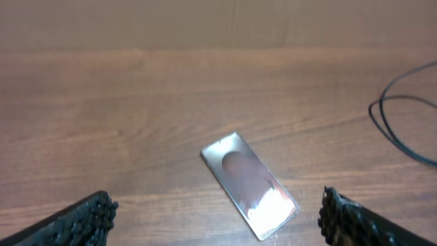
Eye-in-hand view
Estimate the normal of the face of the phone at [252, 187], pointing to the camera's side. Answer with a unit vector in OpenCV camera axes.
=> [0.05, -0.60, -0.80]
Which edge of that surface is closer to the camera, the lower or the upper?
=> Lower.
